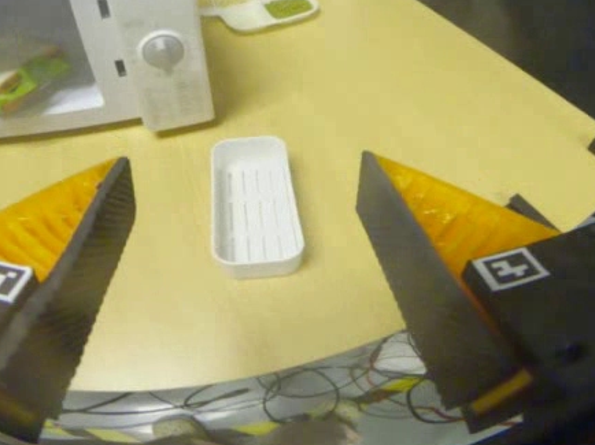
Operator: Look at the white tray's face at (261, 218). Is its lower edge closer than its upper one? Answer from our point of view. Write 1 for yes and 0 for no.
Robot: 1
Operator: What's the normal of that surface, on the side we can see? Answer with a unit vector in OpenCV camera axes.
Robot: (-0.04, -0.45, -0.89)
